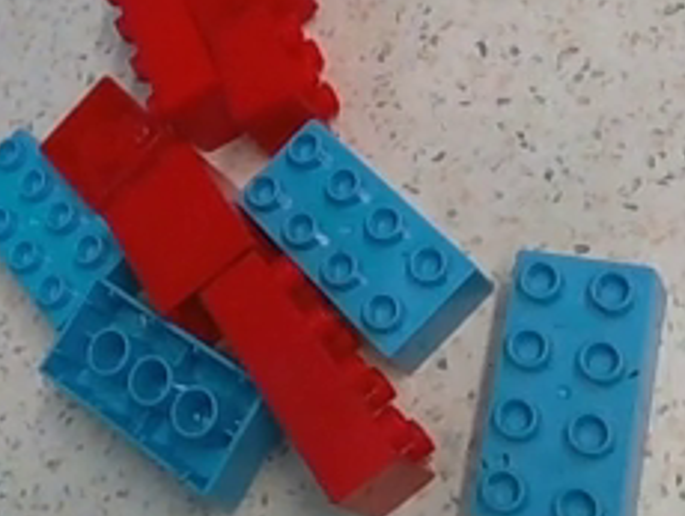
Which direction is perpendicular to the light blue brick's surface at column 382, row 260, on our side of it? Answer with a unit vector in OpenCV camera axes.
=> [-0.33, -0.28, -0.90]
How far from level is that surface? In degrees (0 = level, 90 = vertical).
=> 1 deg
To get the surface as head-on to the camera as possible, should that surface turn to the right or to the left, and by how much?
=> turn it 18 deg right
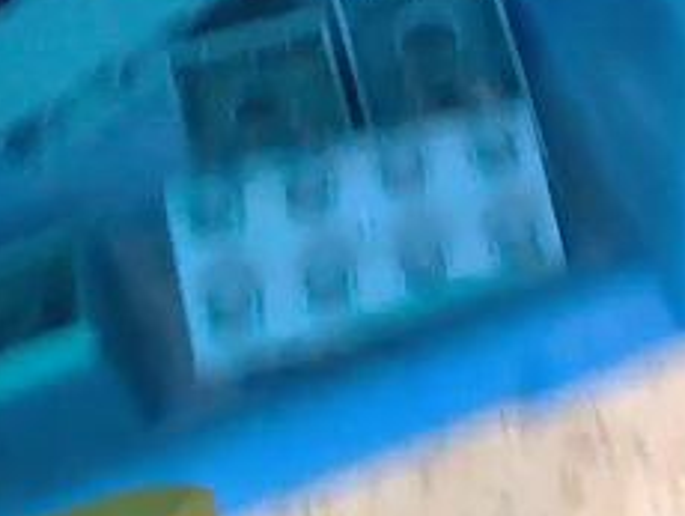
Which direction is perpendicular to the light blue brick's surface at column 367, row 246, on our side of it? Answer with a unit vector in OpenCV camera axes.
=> [-0.08, -0.14, -0.99]
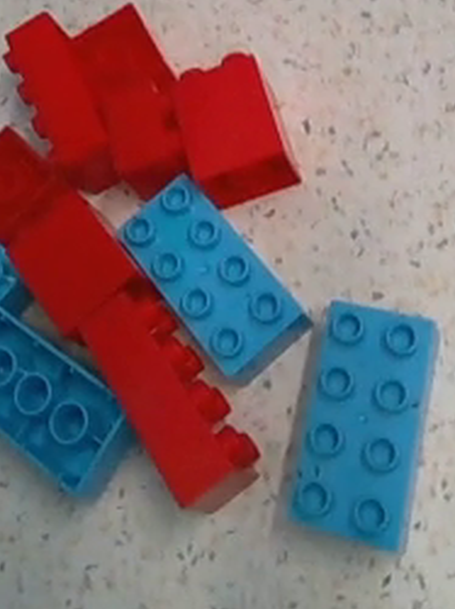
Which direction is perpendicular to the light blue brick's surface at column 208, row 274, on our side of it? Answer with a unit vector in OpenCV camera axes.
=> [-0.25, -0.21, -0.94]
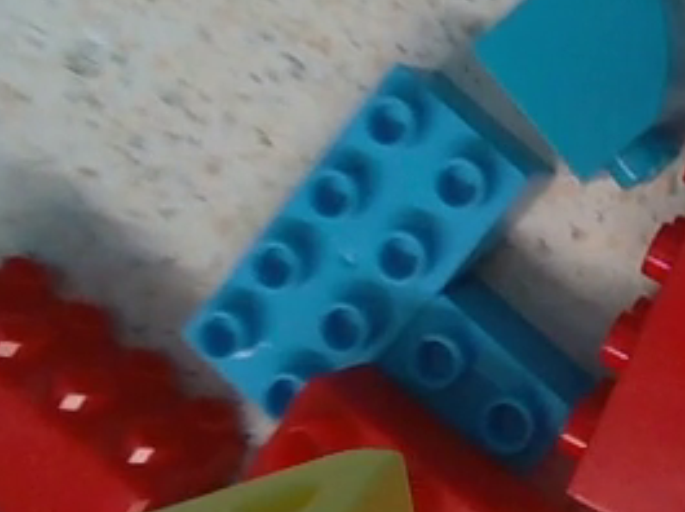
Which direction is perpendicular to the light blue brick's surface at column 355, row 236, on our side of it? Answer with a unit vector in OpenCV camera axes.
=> [-0.43, 0.11, -0.90]
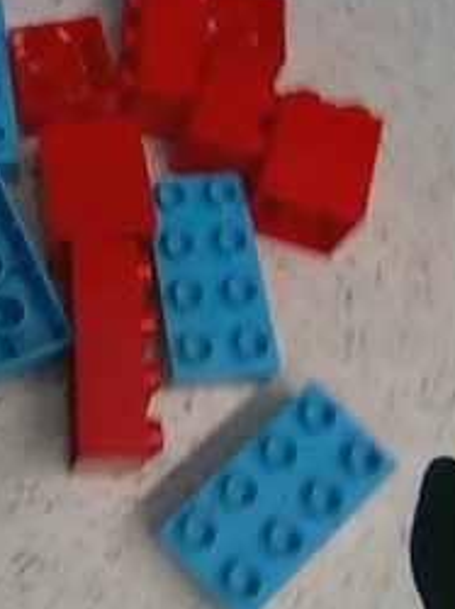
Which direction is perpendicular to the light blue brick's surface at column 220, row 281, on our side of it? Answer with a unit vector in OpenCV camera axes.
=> [0.23, -0.28, -0.93]
